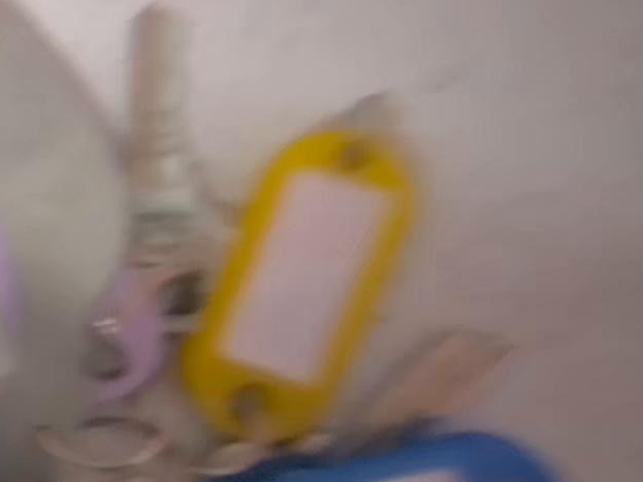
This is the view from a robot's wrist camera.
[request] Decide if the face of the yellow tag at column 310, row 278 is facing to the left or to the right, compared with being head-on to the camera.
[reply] To the right.
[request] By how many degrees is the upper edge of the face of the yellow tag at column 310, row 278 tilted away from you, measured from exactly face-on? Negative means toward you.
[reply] -3
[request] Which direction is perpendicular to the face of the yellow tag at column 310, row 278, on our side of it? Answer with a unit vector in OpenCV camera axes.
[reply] (0.31, 0.02, -0.95)
